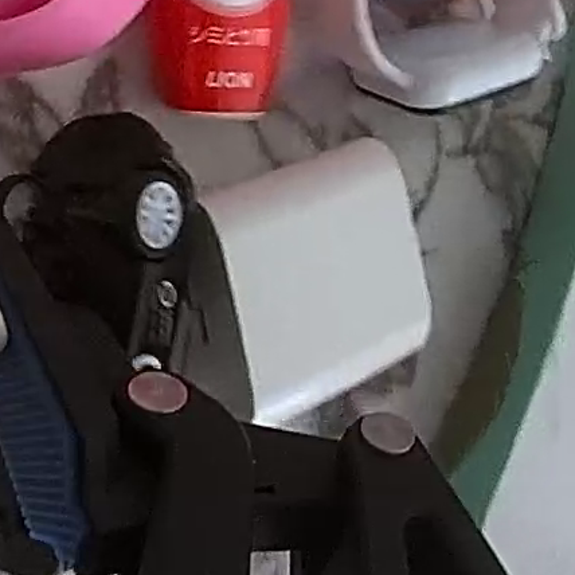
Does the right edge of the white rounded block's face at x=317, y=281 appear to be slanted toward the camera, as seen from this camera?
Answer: no
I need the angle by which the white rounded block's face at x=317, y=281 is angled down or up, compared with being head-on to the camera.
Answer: 3° up
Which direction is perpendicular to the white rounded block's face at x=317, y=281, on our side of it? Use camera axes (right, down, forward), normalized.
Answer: [0.55, -0.03, -0.83]
